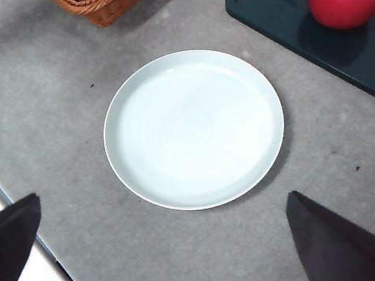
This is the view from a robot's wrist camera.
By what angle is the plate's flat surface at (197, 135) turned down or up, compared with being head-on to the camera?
25° up.
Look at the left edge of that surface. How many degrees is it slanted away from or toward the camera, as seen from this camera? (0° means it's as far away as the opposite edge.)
7° away.
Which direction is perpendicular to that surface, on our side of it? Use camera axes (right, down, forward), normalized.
[-0.13, -0.41, -0.90]
